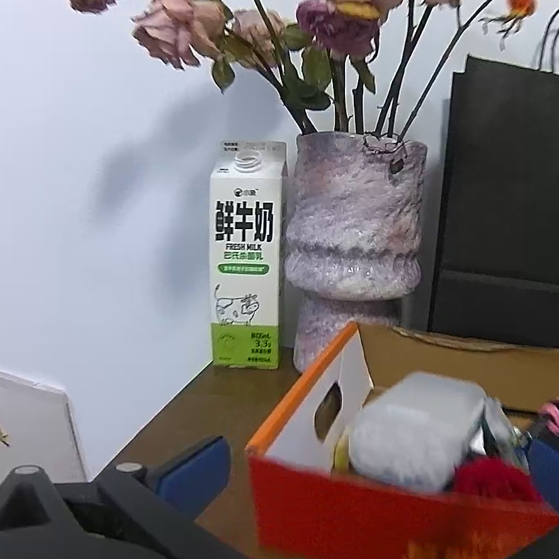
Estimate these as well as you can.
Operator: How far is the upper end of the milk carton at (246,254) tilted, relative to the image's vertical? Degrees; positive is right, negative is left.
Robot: 1
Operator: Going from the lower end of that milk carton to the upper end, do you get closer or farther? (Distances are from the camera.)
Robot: Closer.
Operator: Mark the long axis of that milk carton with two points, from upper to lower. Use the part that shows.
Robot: (251,140) and (246,368)
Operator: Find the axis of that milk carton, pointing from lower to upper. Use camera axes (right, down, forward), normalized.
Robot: [0.02, -0.98, -0.22]
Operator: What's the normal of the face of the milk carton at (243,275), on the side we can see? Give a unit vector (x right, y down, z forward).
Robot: [-0.11, 0.23, -0.97]
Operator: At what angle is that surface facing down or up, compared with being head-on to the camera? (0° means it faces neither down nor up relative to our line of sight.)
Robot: 13 deg down.
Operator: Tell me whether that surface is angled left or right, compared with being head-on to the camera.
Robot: Left.
